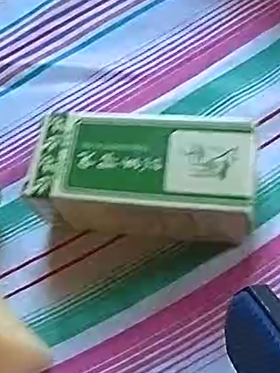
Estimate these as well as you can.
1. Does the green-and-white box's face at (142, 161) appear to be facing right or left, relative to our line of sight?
left
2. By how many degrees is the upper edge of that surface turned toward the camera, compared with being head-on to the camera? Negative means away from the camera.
-25
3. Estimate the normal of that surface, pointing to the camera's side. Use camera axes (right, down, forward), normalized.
x=-0.15, y=-0.37, z=-0.92
